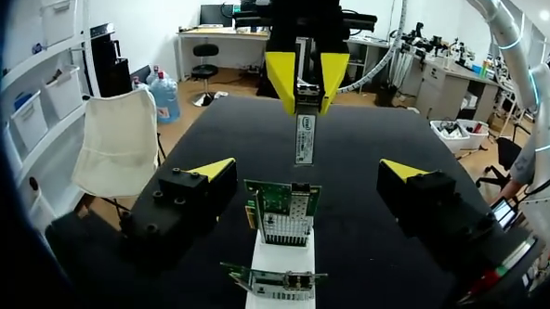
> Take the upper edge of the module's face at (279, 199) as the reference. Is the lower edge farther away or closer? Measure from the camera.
Farther away
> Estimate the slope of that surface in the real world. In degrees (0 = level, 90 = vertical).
85°
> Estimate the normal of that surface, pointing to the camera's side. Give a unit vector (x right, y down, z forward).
x=-0.16, y=0.60, z=-0.79
